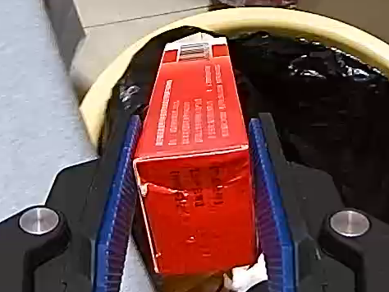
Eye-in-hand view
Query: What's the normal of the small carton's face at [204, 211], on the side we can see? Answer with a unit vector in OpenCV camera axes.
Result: x=0.00, y=0.36, z=-0.93
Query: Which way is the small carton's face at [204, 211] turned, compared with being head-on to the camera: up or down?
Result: down
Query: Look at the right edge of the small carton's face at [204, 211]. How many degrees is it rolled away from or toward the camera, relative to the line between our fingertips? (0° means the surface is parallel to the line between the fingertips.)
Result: 1 deg toward the camera
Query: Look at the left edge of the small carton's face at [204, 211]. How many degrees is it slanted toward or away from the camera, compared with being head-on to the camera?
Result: 1 deg toward the camera
